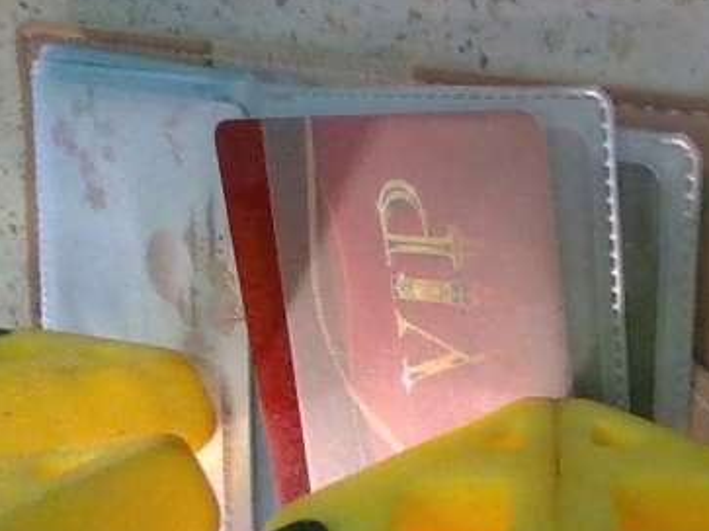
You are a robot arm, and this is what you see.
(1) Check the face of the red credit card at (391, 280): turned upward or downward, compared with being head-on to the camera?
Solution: downward
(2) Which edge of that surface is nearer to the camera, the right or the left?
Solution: the right edge
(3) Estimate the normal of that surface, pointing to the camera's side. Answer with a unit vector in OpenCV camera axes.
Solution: (-0.63, 0.29, -0.72)
